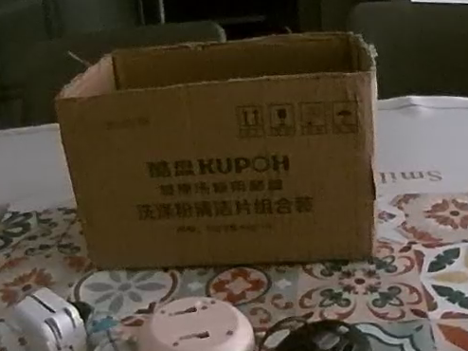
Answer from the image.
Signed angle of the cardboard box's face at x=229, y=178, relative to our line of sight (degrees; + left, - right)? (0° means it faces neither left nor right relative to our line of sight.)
5
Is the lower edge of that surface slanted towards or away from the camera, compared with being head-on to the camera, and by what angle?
26° away.
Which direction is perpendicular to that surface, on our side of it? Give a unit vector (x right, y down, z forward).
(-0.08, 0.43, -0.90)
